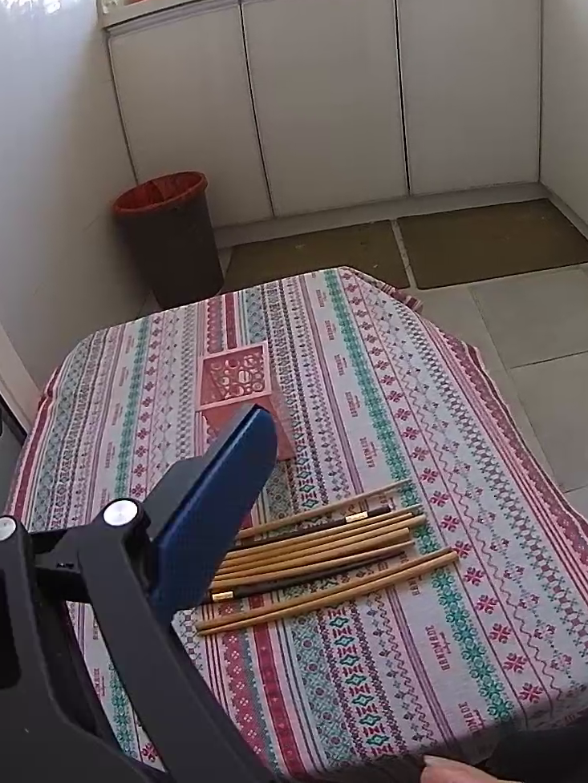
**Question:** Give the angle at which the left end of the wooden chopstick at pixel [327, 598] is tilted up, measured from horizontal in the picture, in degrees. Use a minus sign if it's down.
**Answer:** -17

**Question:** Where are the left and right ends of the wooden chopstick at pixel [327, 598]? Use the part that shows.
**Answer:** [196, 629] and [456, 552]

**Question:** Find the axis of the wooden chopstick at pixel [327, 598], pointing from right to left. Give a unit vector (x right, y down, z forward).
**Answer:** x=-0.95, y=0.29, z=0.04

